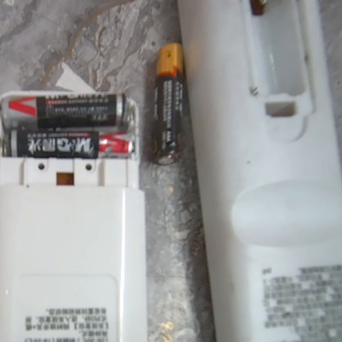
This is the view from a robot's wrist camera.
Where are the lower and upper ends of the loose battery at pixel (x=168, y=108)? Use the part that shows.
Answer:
(x=164, y=164) and (x=173, y=42)
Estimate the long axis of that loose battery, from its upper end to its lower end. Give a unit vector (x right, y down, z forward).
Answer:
[-0.02, 0.93, -0.37]
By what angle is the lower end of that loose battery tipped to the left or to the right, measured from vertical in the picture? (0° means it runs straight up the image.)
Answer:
4° left
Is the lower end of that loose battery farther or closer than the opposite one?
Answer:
closer
